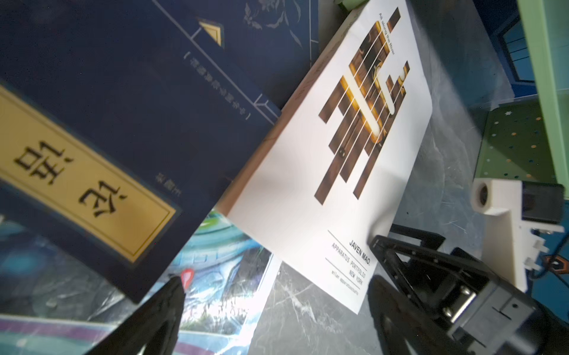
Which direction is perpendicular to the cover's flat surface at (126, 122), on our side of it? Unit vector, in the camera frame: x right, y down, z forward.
x=0.41, y=0.03, z=-0.91
